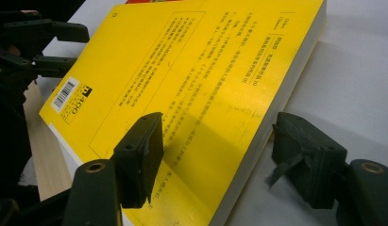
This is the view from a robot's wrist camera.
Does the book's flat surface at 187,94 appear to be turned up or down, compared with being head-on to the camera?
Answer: up
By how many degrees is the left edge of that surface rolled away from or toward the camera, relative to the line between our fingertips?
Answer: away by 28°
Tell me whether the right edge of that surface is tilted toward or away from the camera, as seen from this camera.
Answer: toward
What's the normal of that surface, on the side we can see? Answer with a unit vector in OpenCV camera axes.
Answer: x=-0.48, y=-0.37, z=-0.80
